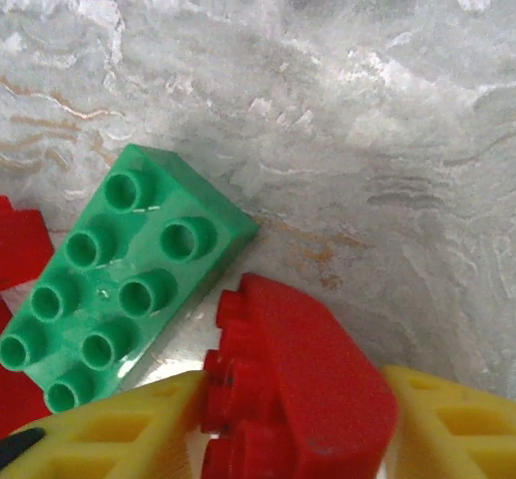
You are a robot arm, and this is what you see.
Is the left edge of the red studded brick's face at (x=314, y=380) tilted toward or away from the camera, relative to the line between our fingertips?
Toward the camera.
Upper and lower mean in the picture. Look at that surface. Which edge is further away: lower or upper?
The upper edge.
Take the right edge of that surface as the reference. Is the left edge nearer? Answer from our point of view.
Yep.
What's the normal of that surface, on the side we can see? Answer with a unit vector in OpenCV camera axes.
[0.20, -0.92, -0.34]
